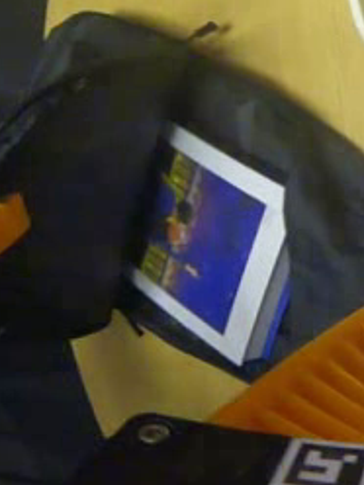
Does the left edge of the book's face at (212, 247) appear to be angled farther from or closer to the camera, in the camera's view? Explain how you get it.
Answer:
Normal (right, down, forward): (-0.75, 0.09, -0.65)
Result: Farther.
